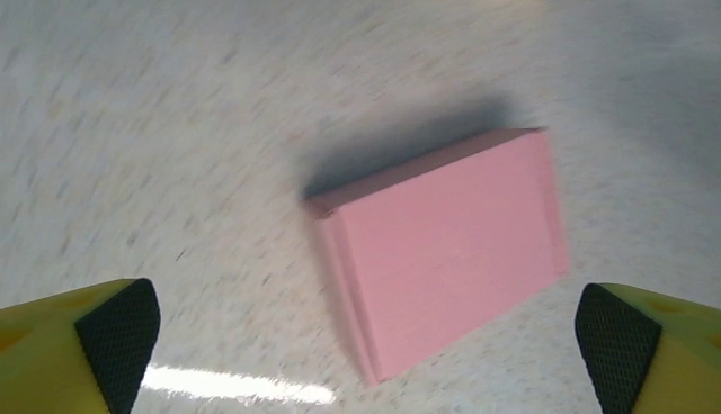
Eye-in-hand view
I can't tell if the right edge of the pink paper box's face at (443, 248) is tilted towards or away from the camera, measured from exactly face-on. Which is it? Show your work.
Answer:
Normal (right, down, forward): x=0.44, y=0.18, z=-0.88
Result: Away.
